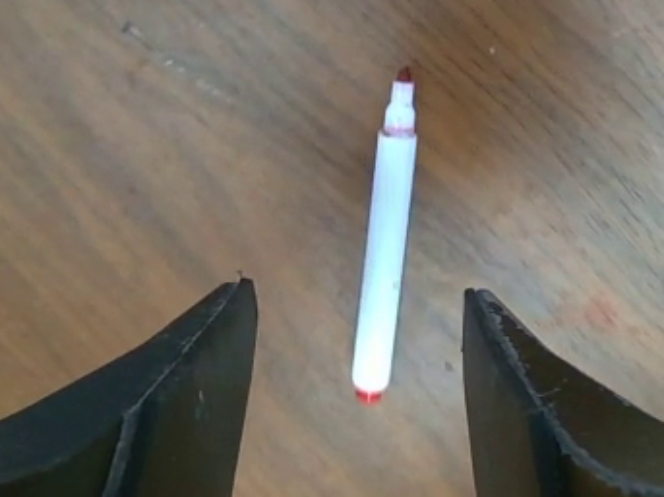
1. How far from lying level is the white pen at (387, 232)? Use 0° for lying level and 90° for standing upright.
3°
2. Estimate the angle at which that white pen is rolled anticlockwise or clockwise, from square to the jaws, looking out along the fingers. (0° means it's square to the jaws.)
7° clockwise
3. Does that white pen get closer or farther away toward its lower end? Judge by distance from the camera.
farther away
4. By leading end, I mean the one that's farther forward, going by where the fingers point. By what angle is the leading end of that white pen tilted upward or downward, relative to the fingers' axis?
57° up
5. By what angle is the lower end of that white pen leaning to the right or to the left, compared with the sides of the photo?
6° left
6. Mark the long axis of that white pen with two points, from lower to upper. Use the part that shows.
(368, 401) and (405, 68)
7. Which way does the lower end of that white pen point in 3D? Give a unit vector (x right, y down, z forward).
x=-0.08, y=0.93, z=0.35
